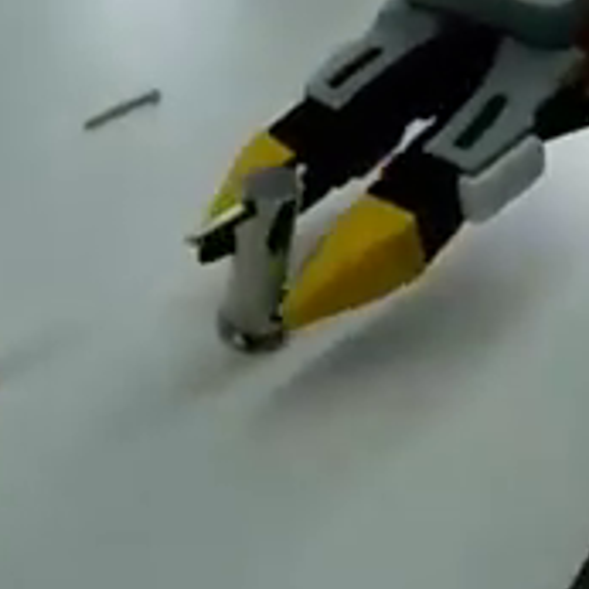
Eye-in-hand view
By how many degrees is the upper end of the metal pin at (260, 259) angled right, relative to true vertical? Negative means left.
0
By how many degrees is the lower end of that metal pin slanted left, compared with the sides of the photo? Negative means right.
8
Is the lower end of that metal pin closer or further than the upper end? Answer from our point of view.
further
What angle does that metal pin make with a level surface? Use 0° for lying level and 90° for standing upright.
90°
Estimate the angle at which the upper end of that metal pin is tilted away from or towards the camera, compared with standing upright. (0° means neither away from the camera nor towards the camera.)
0°
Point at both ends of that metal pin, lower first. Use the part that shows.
(246, 351) and (273, 166)
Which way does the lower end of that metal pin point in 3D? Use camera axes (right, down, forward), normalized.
(-0.13, 0.71, 0.69)
